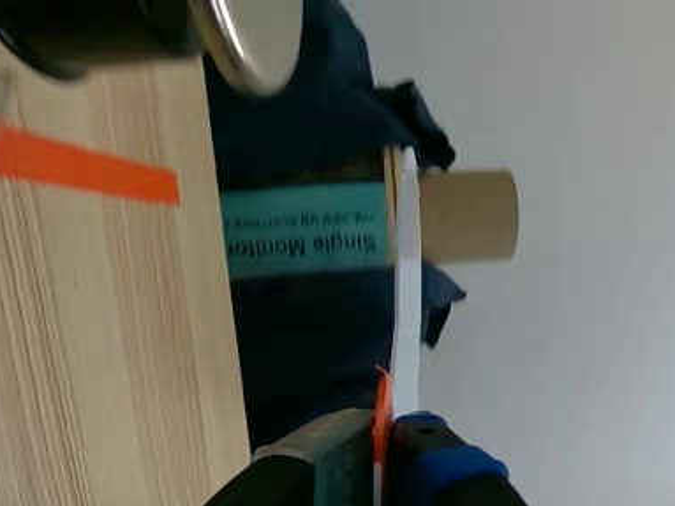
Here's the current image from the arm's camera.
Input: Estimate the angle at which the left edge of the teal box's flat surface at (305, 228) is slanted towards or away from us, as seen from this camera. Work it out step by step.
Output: Normal (right, down, forward): x=-0.05, y=0.00, z=-1.00
Result: 5° away from us
